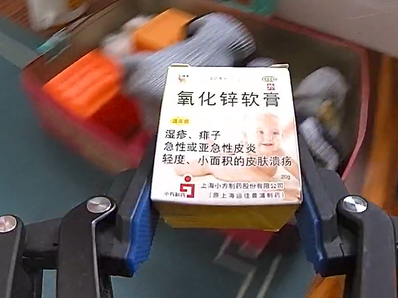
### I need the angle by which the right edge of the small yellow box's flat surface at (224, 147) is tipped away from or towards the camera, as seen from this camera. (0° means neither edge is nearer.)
0 deg.

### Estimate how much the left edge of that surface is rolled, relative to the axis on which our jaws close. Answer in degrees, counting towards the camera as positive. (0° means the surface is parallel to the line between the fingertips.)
-1

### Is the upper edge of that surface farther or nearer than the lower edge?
Farther.

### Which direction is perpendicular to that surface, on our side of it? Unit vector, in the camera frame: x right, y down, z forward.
[-0.07, -0.39, -0.92]

